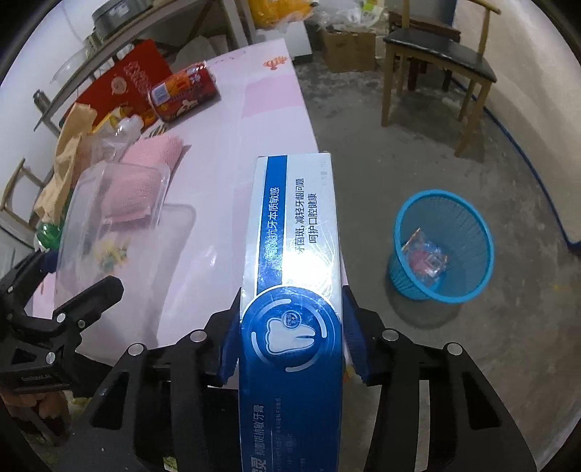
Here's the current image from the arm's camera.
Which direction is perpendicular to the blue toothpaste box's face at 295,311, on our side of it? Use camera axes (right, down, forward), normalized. x=-0.11, y=-0.42, z=-0.90
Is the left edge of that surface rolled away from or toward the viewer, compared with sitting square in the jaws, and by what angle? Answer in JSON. {"direction": "away", "degrees": 5}
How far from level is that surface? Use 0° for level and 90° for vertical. 3 degrees
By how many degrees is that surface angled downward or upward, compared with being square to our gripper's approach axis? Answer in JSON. {"direction": "up", "degrees": 39}
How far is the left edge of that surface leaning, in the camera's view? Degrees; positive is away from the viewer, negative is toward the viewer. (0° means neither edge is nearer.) 5
